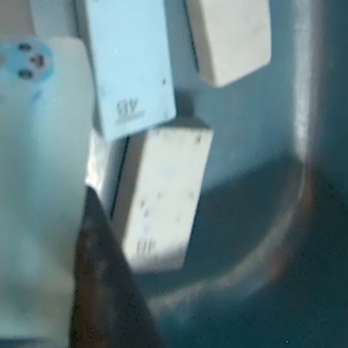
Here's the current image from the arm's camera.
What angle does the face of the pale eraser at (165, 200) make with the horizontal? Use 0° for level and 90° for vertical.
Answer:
2°.
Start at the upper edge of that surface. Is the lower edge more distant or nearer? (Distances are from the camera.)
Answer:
More distant.
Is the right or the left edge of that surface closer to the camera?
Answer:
Left.
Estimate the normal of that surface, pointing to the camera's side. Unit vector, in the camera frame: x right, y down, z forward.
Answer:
x=0.53, y=0.50, z=-0.69
